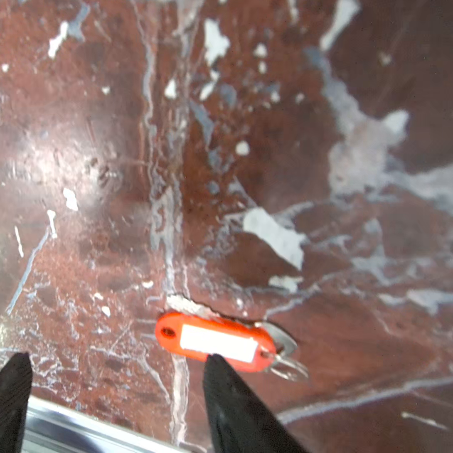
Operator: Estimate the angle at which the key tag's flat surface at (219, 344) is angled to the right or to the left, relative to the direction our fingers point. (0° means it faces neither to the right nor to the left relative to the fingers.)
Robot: 16° left
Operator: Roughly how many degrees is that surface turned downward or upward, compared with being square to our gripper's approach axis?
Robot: 2° down
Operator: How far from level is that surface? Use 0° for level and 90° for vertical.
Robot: 1°
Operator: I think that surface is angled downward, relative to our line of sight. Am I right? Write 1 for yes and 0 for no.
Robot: 1
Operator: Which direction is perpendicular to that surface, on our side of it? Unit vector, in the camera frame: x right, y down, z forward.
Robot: x=0.07, y=0.52, z=-0.85
